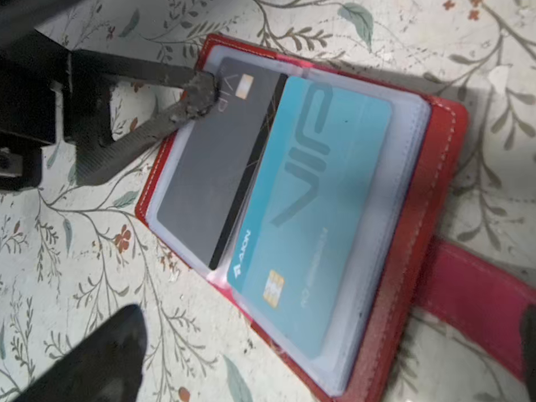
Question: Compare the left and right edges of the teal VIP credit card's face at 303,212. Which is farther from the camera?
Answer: the left edge

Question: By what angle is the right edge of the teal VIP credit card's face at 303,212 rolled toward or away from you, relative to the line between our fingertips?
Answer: 37 degrees toward me

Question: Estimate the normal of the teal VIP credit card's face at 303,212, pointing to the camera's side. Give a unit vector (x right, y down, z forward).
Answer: (-0.72, -0.07, -0.69)

